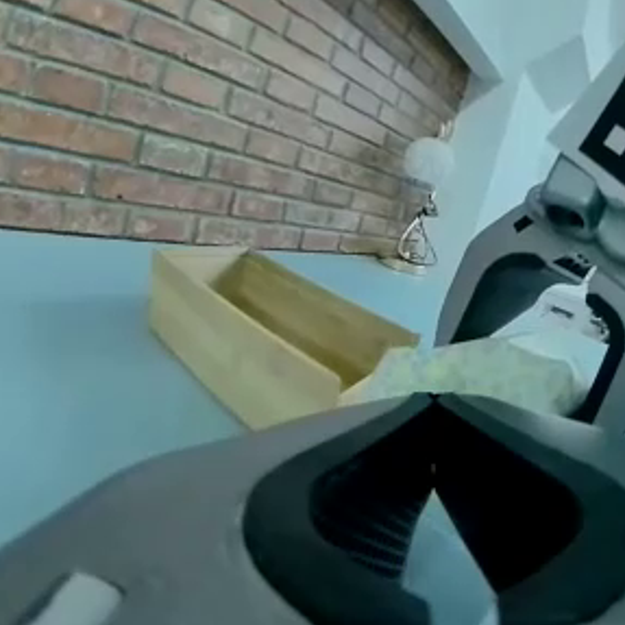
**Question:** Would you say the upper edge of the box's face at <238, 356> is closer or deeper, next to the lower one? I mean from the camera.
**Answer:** closer

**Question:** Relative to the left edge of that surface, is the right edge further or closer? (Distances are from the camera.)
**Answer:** closer

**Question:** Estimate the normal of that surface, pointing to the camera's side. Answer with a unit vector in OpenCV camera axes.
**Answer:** [-0.65, 0.21, -0.73]

